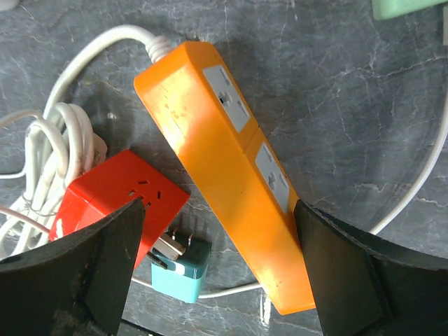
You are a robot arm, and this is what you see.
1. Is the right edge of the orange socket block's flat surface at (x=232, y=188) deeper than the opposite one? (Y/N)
N
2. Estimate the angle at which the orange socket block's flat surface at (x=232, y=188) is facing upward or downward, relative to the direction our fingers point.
Upward by 25 degrees.
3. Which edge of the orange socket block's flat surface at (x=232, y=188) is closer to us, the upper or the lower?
The upper edge.
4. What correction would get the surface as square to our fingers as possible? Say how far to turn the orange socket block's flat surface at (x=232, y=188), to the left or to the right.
Turn it to the right by 17 degrees.
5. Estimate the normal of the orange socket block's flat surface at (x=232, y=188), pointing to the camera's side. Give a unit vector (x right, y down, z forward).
(-0.26, 0.40, -0.88)
